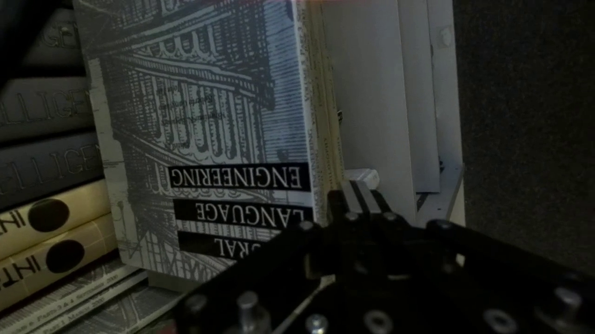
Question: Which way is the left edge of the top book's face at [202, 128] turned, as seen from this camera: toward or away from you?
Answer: Away

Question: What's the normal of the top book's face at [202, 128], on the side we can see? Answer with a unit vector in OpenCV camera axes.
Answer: x=-0.49, y=0.18, z=-0.85

